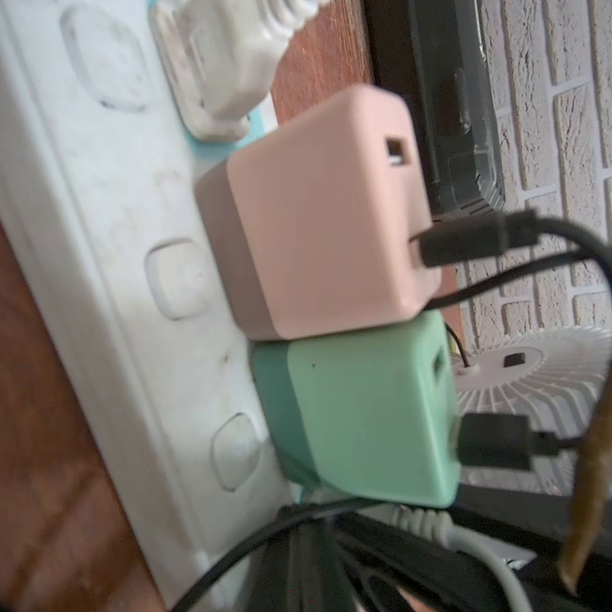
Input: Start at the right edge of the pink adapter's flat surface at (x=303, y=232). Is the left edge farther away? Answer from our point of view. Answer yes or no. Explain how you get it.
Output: Normal (right, down, forward): (-0.45, 0.28, -0.85)
Result: Yes
